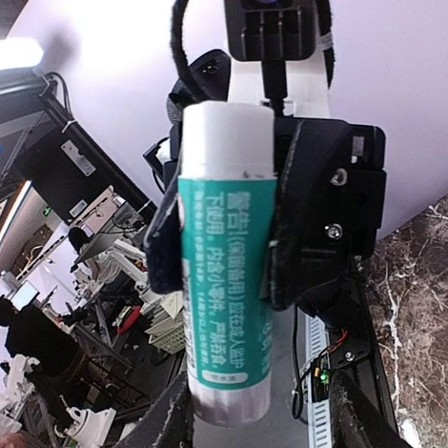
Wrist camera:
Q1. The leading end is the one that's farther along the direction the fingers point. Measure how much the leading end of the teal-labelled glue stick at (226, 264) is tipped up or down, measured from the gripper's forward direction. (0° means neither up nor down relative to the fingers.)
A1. up by 74°

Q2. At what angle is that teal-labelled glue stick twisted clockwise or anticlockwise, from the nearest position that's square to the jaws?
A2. clockwise by 2°

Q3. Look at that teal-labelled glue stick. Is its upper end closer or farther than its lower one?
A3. closer

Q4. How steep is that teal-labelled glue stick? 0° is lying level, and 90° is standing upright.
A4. 47°

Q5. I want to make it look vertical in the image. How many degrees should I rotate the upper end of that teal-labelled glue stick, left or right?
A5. 0°

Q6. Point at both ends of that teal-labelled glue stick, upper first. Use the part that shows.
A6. (228, 101) and (230, 426)

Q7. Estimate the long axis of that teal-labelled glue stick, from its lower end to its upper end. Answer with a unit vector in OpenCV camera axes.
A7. x=0.00, y=-0.98, z=-0.19

